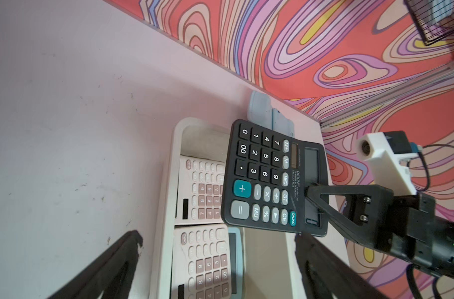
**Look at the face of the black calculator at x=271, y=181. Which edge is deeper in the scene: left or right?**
right

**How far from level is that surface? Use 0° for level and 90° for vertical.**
12 deg

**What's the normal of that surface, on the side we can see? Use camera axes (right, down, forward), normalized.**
x=0.43, y=-0.19, z=-0.88

